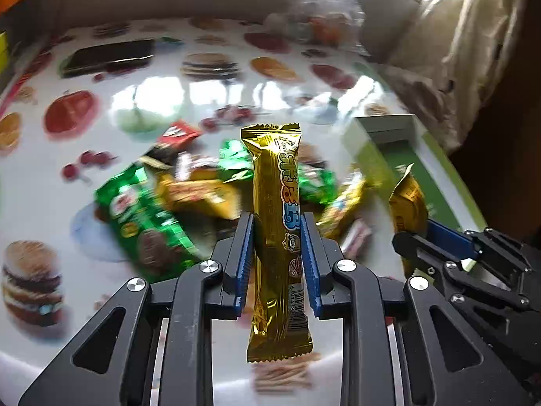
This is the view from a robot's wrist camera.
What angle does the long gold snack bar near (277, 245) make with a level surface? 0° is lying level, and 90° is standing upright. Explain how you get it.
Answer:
Ends: lower (283, 364); upper (271, 123)
Axis, upper to lower (right, down, forward): [0.04, 0.98, -0.19]
Up: [0.24, -0.45, -0.86]
Result: 15 degrees
